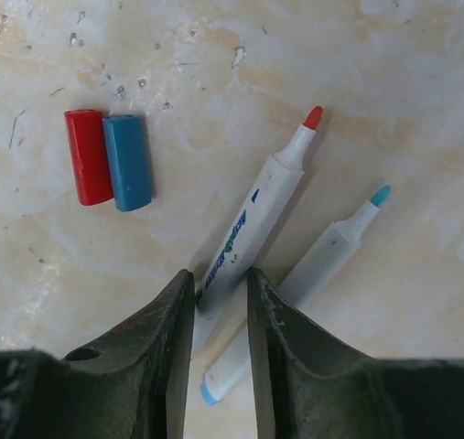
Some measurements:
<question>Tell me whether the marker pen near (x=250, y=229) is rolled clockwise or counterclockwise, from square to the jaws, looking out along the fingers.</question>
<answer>clockwise</answer>
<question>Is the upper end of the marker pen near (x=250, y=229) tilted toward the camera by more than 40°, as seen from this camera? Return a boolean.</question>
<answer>false</answer>
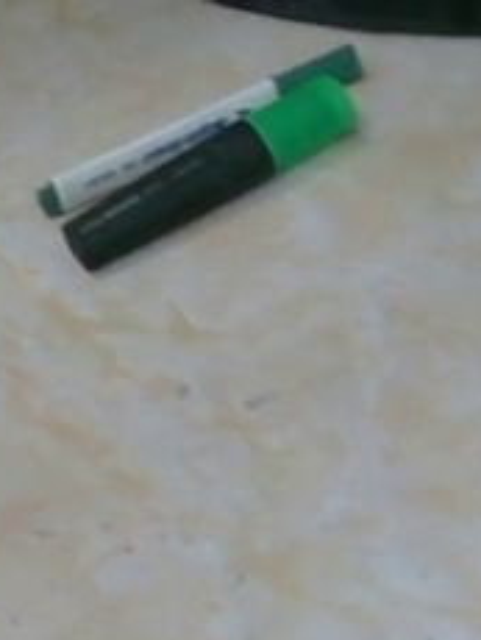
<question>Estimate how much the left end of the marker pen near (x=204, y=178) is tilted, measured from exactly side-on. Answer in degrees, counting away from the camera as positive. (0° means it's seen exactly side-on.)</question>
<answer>-16</answer>
